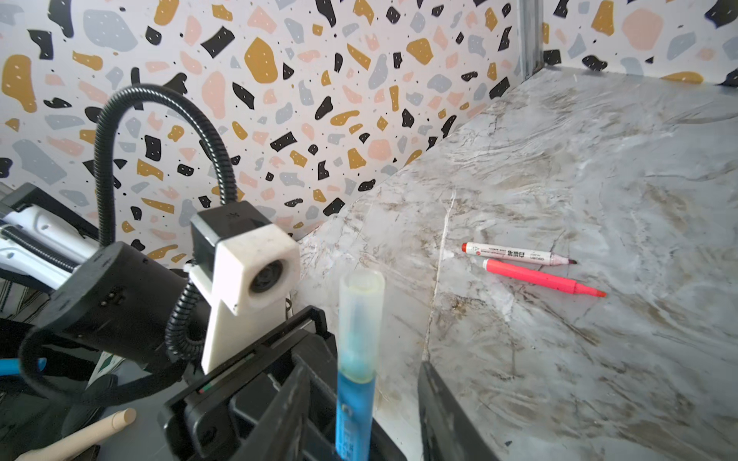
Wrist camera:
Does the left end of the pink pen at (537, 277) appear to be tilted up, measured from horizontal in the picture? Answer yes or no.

Yes.

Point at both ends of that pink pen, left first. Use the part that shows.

(482, 263) and (606, 296)

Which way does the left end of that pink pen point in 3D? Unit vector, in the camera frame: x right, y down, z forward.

[-0.73, -0.17, 0.66]

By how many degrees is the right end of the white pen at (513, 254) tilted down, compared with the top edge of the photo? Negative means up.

8

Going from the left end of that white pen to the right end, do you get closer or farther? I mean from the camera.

Closer.

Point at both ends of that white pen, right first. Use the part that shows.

(577, 263) and (461, 247)

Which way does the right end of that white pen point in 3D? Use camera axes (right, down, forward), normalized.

[0.79, 0.09, -0.61]

